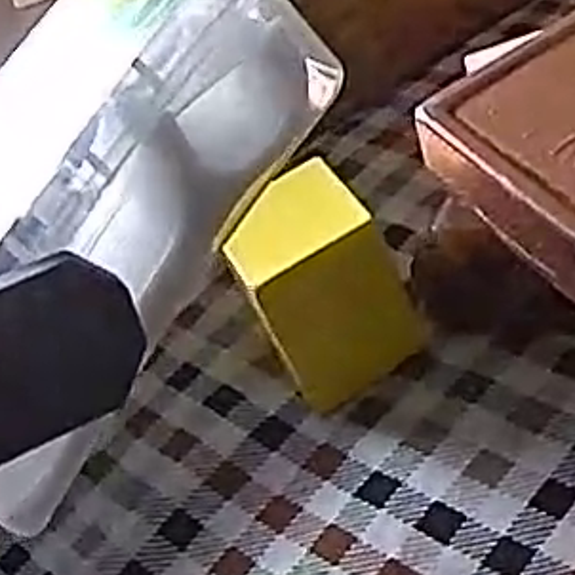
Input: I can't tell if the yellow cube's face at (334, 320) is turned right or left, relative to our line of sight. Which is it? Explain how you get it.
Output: Normal (right, down, forward): x=0.28, y=0.41, z=-0.86
Result: Right.
